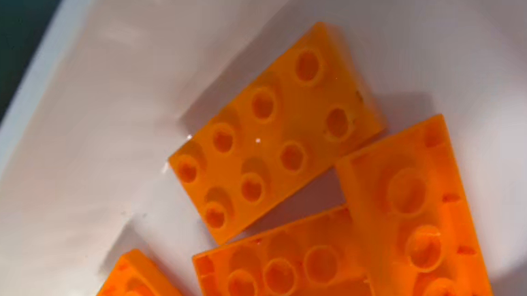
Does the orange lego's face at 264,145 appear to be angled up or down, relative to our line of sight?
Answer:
Down
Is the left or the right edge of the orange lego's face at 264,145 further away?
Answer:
The left edge
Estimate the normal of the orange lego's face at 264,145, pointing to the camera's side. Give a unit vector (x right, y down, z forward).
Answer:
[-0.34, 0.20, -0.92]
